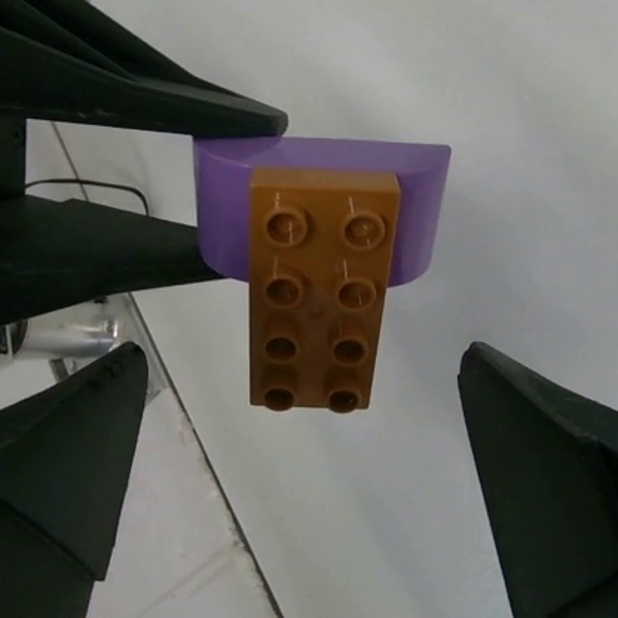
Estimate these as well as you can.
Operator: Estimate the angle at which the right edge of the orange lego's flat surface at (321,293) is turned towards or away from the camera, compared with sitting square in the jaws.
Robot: Towards the camera by 5°.
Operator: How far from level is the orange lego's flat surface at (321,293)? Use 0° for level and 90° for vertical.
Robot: 46°.
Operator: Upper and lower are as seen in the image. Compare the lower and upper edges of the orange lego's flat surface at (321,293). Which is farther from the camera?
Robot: The lower edge.
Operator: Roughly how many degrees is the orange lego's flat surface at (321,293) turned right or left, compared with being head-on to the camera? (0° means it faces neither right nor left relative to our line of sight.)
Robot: Left by 4°.
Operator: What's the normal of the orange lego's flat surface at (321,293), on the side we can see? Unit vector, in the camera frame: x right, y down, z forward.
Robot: [-0.08, 0.59, -0.81]
